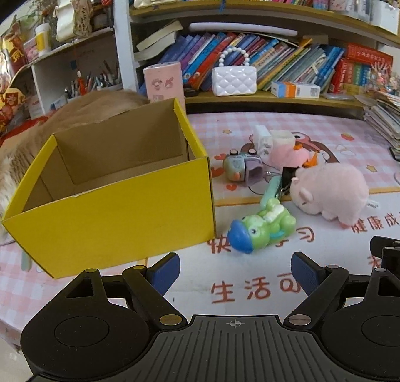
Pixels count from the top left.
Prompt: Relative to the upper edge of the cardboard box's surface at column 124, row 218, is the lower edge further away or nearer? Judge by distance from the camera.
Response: further away

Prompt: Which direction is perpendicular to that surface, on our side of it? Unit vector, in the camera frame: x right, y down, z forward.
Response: (0.25, 0.62, -0.74)

